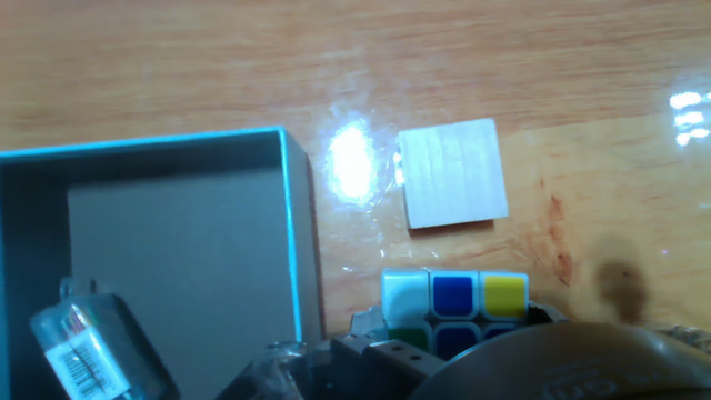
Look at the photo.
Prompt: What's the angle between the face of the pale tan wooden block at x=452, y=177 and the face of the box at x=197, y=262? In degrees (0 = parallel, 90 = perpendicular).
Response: 2 degrees.

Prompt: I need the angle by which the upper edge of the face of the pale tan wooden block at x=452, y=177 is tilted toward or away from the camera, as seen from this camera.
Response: Away from the camera by 7 degrees.

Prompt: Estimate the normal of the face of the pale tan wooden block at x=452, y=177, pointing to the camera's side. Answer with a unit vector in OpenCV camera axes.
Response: [-0.06, -0.07, -1.00]

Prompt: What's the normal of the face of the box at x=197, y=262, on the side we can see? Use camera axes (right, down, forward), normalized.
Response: [-0.03, -0.07, -1.00]

